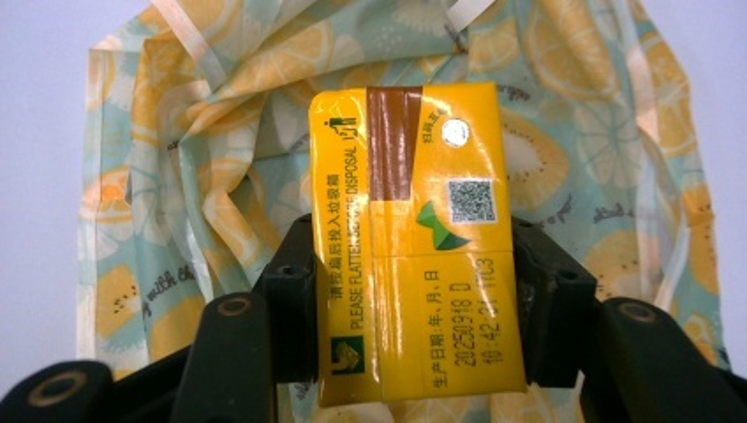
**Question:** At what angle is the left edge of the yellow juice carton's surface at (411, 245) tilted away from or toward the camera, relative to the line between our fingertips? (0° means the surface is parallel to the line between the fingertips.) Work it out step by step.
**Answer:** Normal (right, down, forward): [-0.04, -0.15, -0.99]
Line between the fingertips: [1.00, 0.01, 0.01]
Result: Away by 3 deg.

